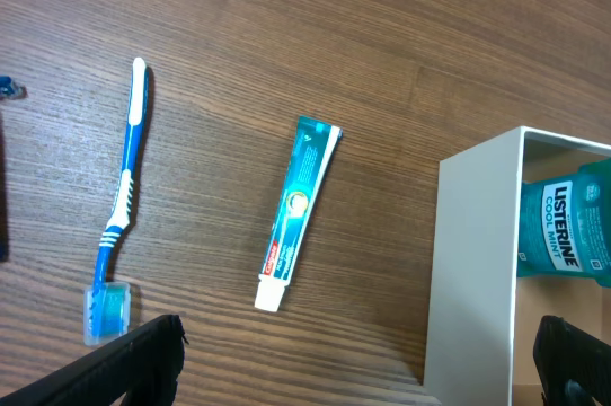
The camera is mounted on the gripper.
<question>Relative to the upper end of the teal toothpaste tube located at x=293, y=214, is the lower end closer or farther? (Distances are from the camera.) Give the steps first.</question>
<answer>Ends: lower x=265, y=310; upper x=320, y=121
Axis, upper to lower (right, down, forward): (-0.27, 0.94, -0.23)
Result: closer</answer>
